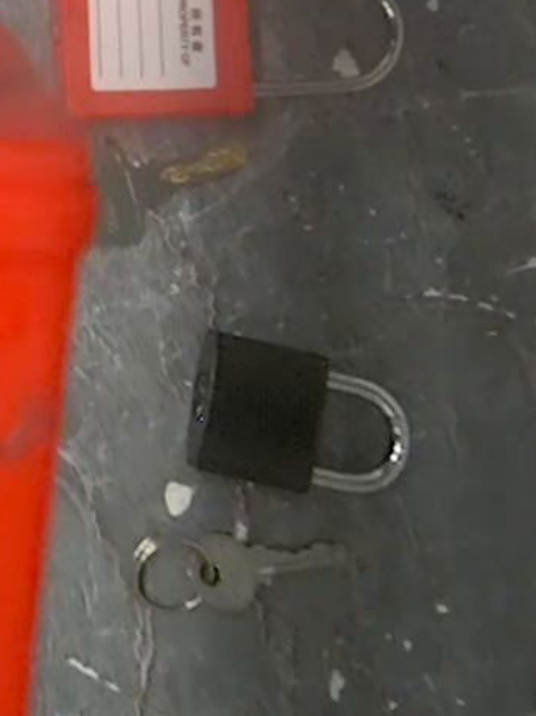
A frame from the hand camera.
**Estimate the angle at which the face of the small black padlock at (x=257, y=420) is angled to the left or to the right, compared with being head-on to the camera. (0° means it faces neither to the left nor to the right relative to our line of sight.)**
22 deg right

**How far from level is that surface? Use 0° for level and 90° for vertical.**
3 deg

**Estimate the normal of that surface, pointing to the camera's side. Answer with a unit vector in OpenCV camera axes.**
(0.38, 0.07, -0.92)

